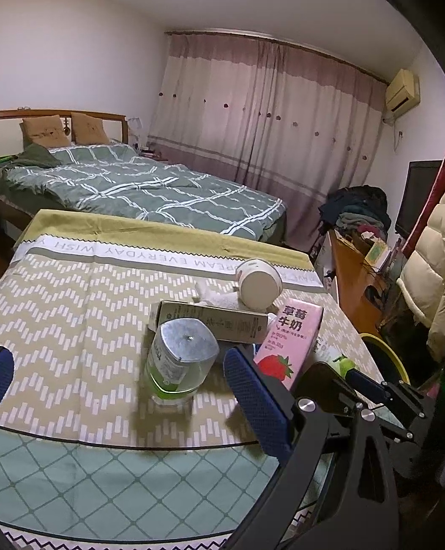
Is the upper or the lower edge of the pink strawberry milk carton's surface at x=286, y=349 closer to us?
The lower edge
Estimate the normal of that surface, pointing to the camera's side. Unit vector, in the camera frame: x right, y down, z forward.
(-0.13, -0.75, -0.64)
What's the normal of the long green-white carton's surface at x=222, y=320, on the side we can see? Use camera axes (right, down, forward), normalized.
(0.37, 0.01, -0.93)
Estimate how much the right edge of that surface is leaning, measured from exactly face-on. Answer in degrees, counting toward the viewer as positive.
-22
